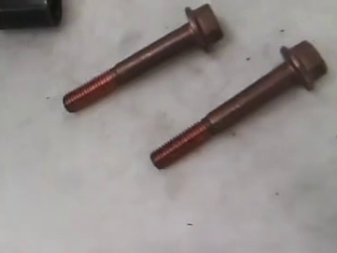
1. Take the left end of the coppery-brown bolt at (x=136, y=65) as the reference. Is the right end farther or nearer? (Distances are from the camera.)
Nearer
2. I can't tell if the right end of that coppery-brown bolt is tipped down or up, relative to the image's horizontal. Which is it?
Up
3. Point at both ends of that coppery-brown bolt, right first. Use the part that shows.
(x=216, y=19) and (x=64, y=107)
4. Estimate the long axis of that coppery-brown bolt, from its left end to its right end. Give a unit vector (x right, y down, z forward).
(0.89, -0.43, -0.17)
